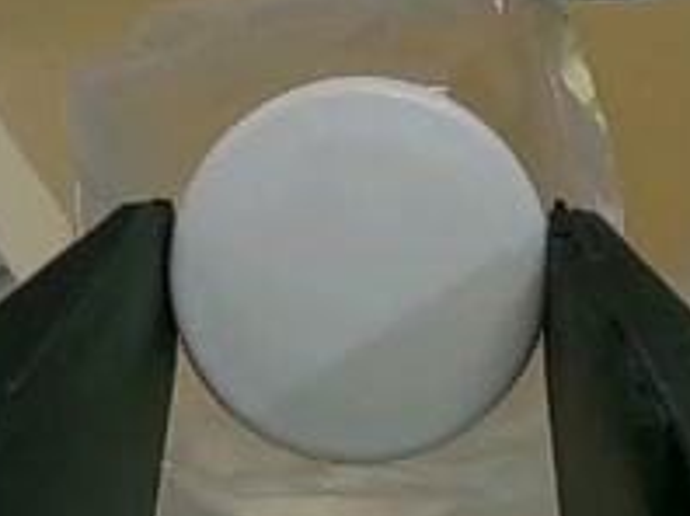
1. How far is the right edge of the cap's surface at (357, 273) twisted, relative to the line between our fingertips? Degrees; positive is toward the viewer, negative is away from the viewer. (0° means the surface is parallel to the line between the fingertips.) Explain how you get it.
Normal (right, down, forward): [-0.02, 0.04, -1.00]
Line between the fingertips: [1.00, -0.01, -0.05]
Result: -2
